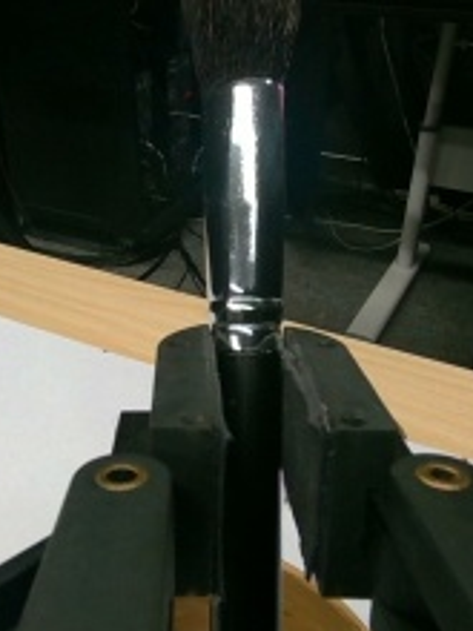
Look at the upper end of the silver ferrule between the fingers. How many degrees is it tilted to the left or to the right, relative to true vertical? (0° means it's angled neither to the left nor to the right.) 4° left
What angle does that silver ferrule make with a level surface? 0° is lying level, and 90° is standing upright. 58°
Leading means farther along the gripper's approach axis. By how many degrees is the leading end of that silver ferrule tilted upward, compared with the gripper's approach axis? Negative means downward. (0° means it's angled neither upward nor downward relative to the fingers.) 75
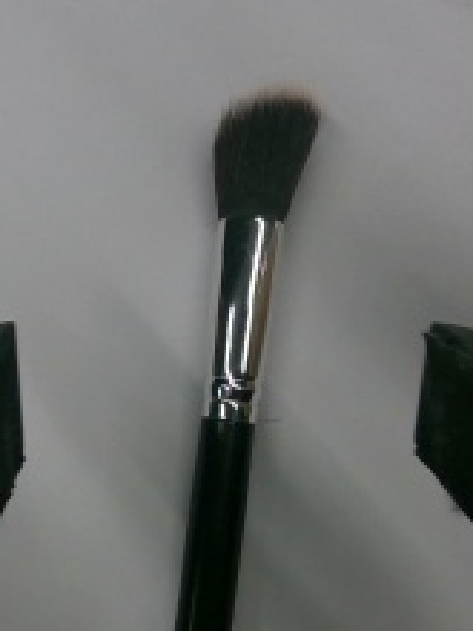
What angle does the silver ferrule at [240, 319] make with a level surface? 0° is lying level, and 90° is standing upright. 2°
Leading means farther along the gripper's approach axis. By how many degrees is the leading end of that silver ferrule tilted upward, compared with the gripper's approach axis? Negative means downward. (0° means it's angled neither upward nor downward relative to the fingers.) 64
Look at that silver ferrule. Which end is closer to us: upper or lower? lower
